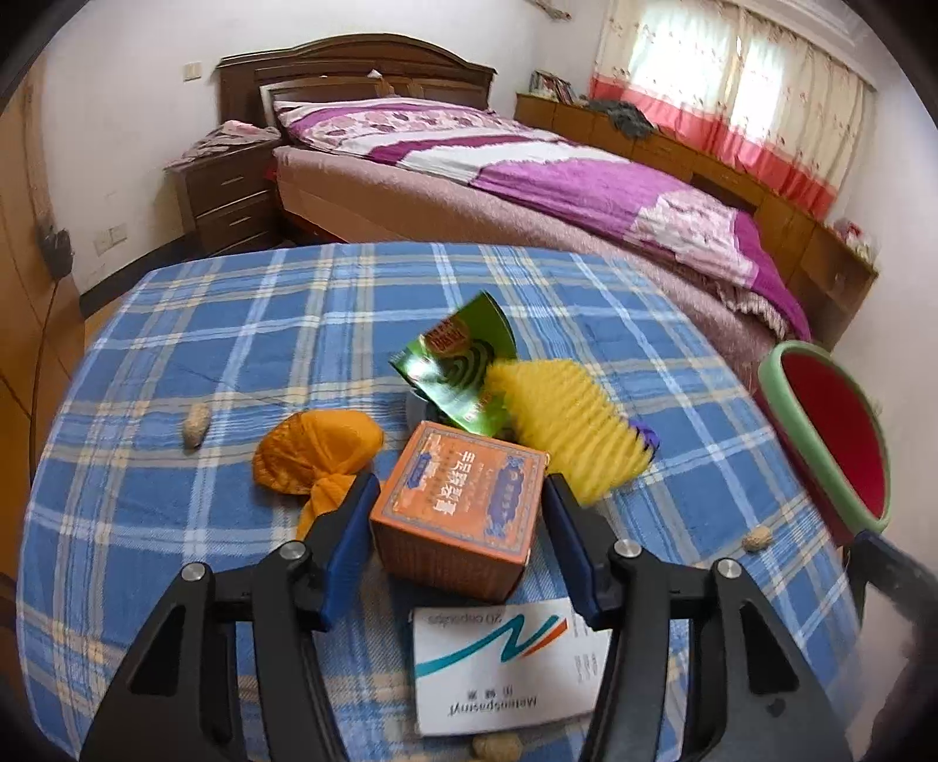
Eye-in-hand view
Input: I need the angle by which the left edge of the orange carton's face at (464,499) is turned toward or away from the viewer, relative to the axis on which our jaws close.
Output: Toward the viewer by 3 degrees.
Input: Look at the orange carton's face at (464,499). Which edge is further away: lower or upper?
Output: The upper edge.
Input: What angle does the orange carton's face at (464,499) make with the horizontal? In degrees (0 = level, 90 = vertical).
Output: 6 degrees.
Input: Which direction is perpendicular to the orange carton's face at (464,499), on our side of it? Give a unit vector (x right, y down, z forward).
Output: [0.07, -0.75, -0.65]
